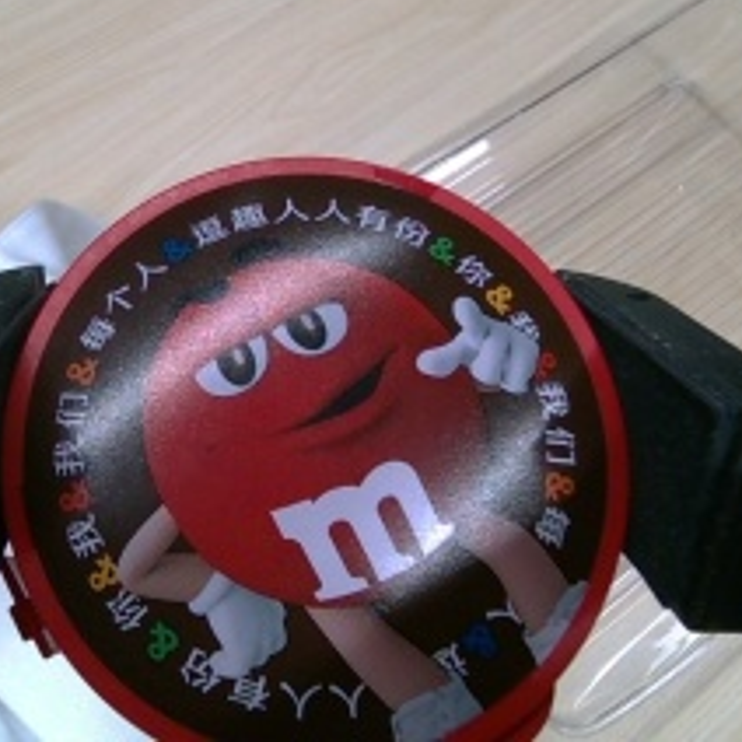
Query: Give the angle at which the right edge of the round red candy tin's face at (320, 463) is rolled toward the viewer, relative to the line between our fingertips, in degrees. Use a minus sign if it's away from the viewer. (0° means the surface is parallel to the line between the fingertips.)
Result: 0
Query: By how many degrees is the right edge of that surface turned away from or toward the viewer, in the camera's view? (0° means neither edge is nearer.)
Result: 5 deg away
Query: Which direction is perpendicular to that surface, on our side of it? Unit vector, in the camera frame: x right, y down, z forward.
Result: [0.16, -0.14, -0.98]
